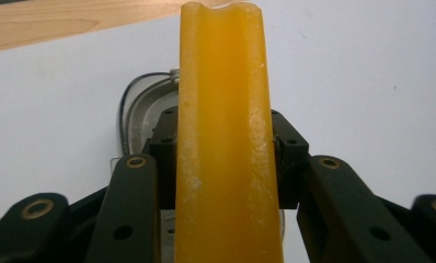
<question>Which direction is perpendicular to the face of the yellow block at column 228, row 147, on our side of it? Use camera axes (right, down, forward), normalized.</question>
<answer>x=0.06, y=-0.27, z=-0.96</answer>
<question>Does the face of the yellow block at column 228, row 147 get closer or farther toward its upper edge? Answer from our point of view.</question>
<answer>farther</answer>
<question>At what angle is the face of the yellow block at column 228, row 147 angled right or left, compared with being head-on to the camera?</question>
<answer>6° right</answer>
